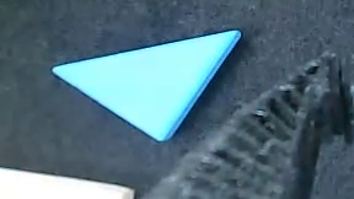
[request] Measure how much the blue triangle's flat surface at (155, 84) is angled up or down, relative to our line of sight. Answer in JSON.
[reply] {"direction": "up", "degrees": 3}
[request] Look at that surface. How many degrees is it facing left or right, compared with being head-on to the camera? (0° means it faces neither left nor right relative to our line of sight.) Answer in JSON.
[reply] {"direction": "left", "degrees": 18}
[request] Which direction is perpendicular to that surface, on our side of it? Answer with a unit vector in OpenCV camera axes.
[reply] x=-0.27, y=-0.02, z=-0.96
